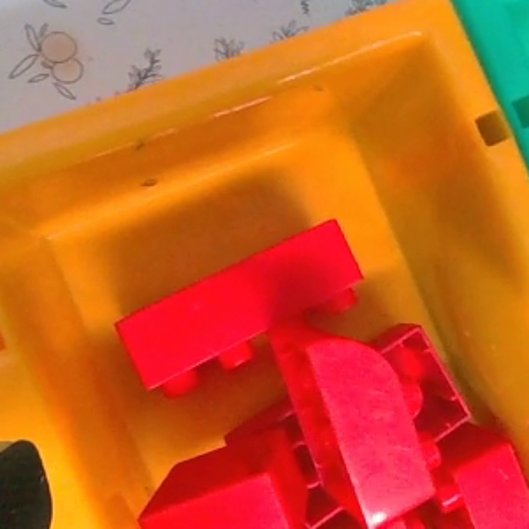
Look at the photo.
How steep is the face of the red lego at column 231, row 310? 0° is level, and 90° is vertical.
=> 2 degrees.
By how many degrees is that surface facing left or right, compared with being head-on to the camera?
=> Right by 4 degrees.
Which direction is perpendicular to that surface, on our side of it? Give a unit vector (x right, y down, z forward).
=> [0.12, -0.05, -0.99]
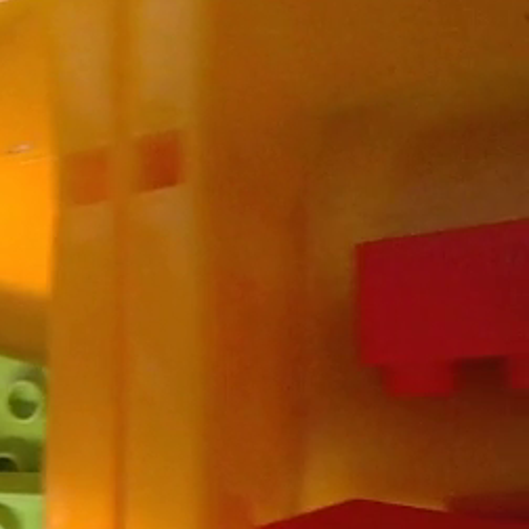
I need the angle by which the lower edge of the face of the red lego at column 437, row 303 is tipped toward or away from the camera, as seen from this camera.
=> Toward the camera by 5 degrees.
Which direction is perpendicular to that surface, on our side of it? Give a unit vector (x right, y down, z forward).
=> [-0.21, -0.12, -0.97]
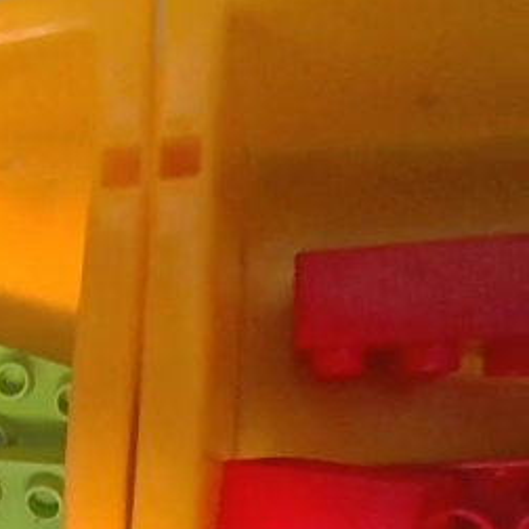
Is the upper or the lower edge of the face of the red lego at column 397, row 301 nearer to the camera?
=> The lower edge.
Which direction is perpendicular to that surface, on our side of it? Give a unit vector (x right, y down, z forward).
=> [-0.04, -0.22, -0.97]
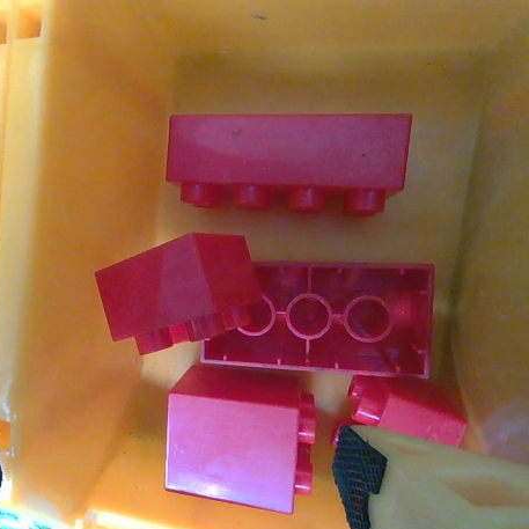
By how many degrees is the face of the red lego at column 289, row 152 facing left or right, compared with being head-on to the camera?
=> Left by 2 degrees.
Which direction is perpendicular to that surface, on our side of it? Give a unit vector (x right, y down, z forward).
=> [-0.09, 0.04, -1.00]
